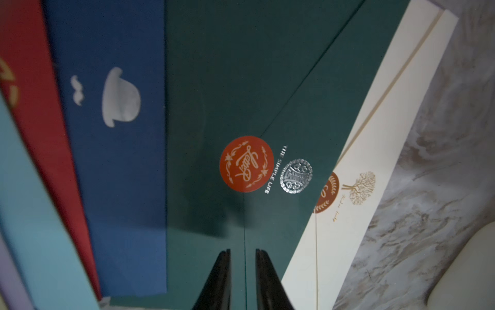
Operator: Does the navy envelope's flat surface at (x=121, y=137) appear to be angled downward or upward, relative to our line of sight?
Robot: Downward
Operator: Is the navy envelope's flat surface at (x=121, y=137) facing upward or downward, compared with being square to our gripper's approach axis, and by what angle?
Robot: Upward by 8 deg
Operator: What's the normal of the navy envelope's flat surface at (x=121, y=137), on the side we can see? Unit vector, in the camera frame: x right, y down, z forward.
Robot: x=0.25, y=0.29, z=-0.92
